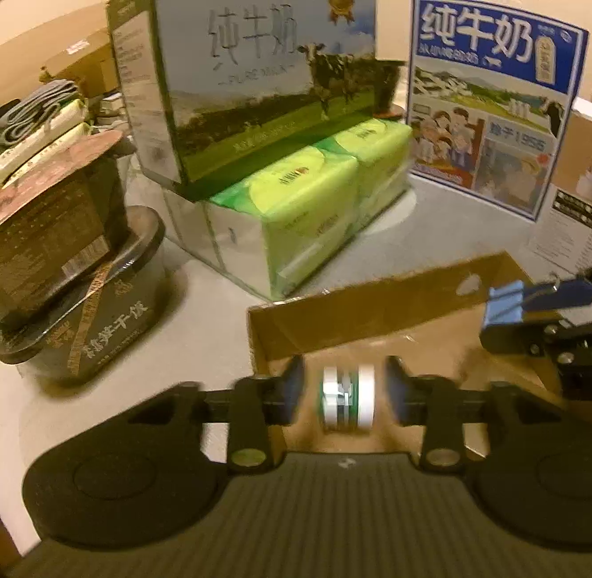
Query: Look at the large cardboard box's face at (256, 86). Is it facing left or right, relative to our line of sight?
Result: right
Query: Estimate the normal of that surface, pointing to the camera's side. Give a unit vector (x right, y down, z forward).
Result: [0.72, 0.43, -0.54]
